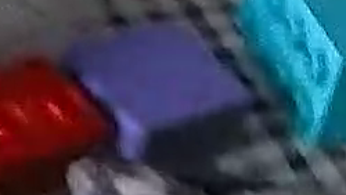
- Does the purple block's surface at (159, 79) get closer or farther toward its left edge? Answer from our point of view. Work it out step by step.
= Normal (right, down, forward): [0.18, -0.76, -0.62]
Result: closer
